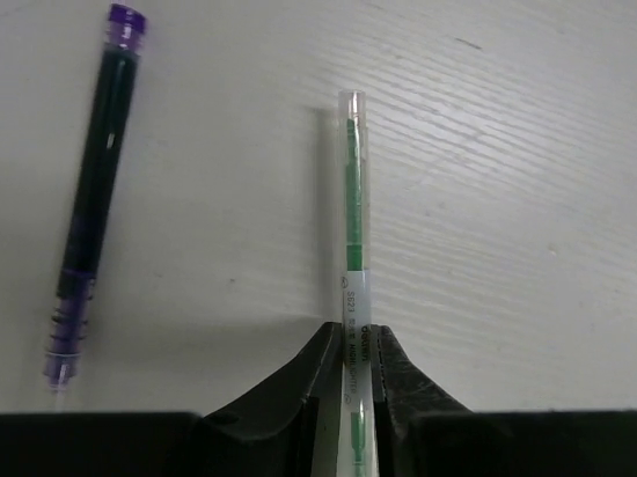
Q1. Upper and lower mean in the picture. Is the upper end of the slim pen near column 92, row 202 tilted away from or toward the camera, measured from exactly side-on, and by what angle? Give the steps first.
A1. Ends: upper column 129, row 8; lower column 57, row 388
Axis, lower to upper (right, down, forward): [0.25, -0.97, -0.05]
Result: Toward by 5°

